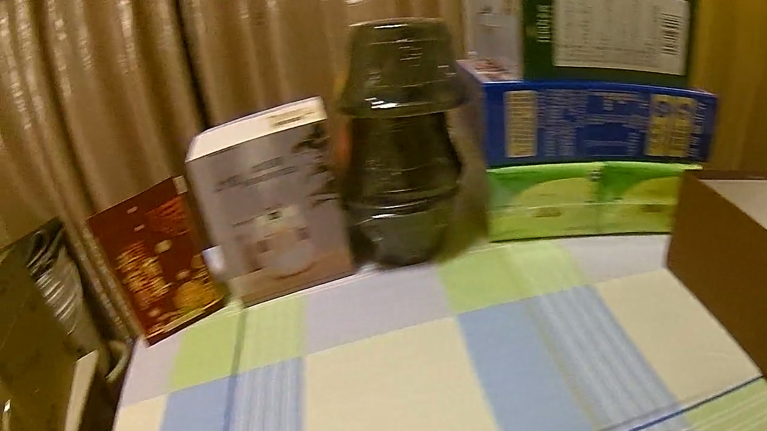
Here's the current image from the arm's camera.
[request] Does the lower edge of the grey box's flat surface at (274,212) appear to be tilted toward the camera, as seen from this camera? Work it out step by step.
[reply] Normal (right, down, forward): (0.21, 0.40, -0.89)
Result: Nope.
